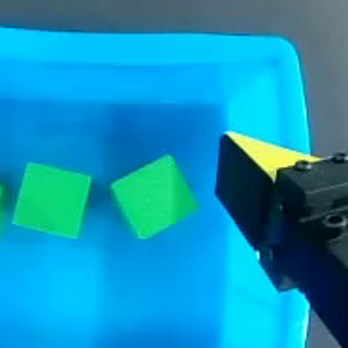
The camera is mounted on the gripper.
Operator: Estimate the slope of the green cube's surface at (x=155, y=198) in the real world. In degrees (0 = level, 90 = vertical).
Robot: 3°.
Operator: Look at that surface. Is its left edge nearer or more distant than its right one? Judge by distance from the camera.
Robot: Nearer.
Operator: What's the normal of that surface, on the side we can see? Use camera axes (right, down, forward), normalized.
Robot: (0.21, -0.04, -0.98)
